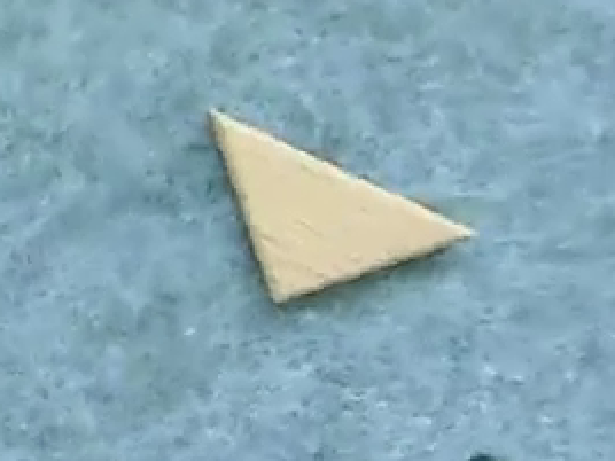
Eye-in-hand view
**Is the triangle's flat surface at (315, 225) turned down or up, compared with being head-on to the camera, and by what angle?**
8 deg down

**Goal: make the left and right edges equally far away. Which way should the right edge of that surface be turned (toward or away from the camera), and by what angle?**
turn it 13 deg toward the camera

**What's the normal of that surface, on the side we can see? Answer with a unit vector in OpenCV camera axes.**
x=0.21, y=0.13, z=-0.97

